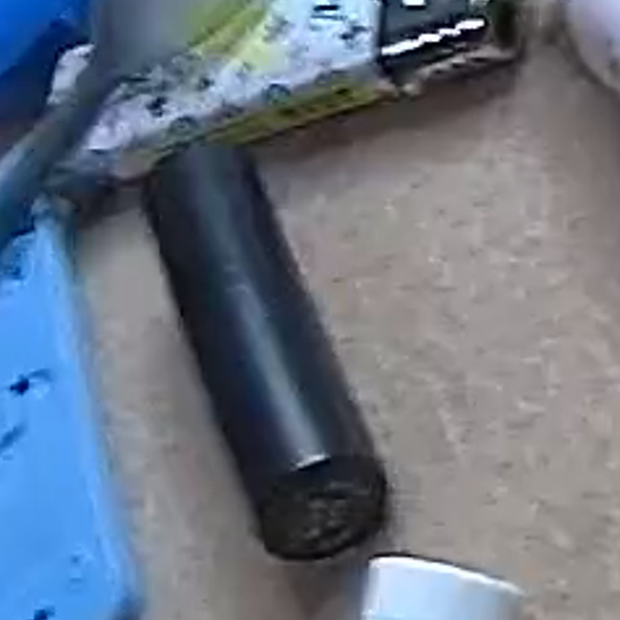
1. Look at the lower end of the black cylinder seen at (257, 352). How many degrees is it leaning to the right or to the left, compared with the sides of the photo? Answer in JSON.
{"direction": "right", "degrees": 20}
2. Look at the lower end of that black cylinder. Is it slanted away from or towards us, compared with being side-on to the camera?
Towards
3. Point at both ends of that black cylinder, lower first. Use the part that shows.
(338, 555) and (188, 145)
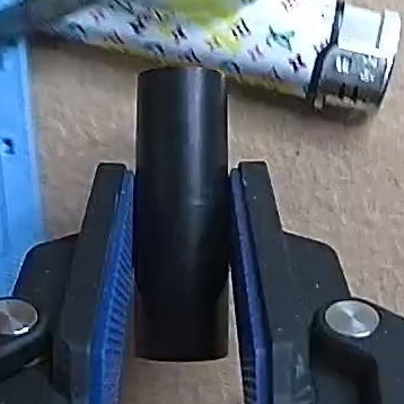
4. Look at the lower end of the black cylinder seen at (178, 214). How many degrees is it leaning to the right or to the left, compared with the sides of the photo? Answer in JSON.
{"direction": "right", "degrees": 1}
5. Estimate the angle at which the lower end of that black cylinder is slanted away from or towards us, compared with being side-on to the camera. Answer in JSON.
{"direction": "away", "degrees": 1}
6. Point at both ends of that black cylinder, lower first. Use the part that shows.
(180, 361) and (177, 67)
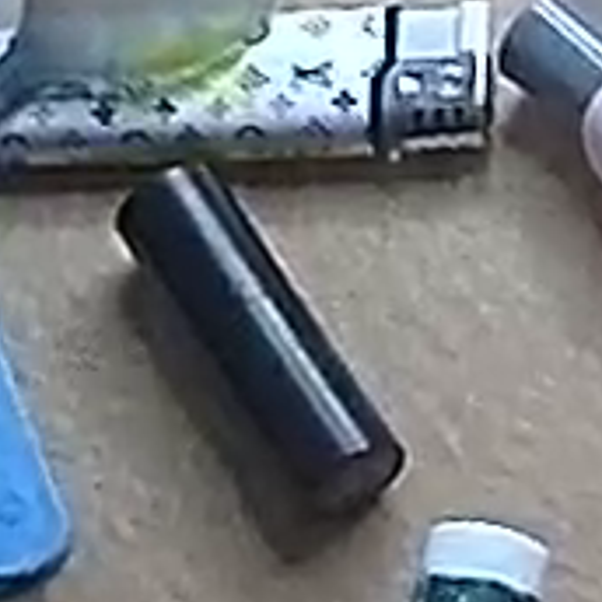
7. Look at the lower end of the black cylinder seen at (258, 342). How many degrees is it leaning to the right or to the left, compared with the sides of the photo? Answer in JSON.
{"direction": "right", "degrees": 33}
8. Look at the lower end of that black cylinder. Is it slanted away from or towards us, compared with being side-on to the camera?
Towards
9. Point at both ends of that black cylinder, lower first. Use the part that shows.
(368, 507) and (152, 175)
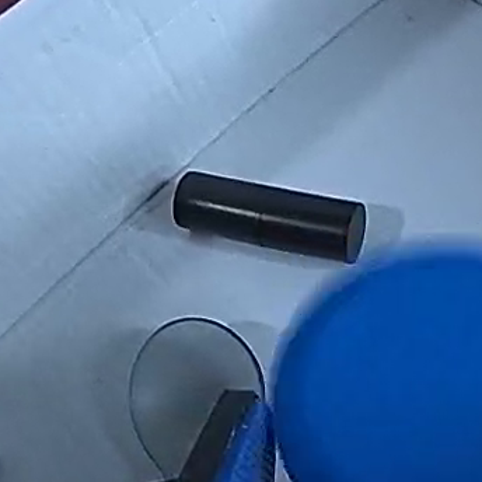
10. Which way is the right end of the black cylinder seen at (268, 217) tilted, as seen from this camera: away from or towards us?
Towards
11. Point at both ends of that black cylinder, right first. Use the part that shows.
(366, 238) and (171, 195)
